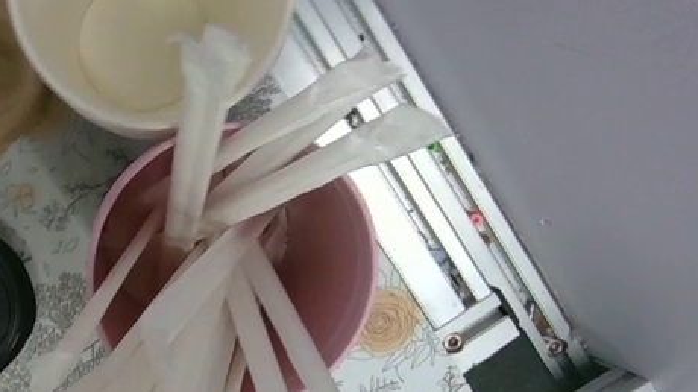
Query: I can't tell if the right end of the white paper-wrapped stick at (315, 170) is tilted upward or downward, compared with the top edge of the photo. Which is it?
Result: Upward.
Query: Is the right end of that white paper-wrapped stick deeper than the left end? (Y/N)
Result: N
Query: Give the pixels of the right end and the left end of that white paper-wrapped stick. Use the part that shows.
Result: (441, 110) and (204, 222)
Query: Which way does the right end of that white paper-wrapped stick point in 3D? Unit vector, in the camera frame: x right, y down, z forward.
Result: (0.66, -0.25, -0.71)
